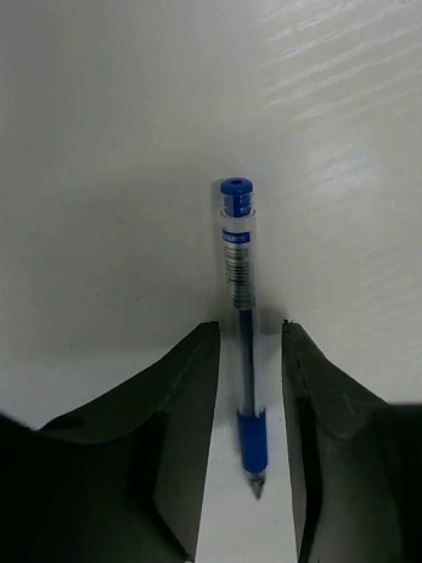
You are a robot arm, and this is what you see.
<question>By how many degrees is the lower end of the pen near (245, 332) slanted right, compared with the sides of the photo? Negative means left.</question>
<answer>4</answer>
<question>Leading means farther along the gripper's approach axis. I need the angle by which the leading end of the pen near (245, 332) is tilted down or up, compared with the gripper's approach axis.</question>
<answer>72 deg up</answer>
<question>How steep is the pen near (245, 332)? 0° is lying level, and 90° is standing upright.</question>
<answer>1 deg</answer>
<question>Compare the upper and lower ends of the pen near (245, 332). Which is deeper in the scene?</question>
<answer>the lower end</answer>
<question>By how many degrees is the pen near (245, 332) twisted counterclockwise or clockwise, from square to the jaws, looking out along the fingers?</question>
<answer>1 deg counterclockwise</answer>
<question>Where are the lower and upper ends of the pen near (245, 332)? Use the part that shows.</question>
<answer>(256, 499) and (234, 178)</answer>
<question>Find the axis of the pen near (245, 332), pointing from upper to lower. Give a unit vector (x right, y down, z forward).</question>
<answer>[0.09, 0.84, 0.53]</answer>
